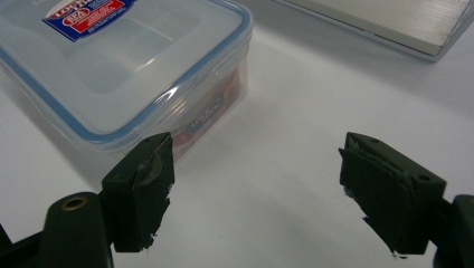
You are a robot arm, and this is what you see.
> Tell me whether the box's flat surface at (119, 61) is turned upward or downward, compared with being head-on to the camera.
Upward
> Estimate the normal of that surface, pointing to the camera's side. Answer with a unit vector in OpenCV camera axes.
x=-0.06, y=-0.45, z=-0.89
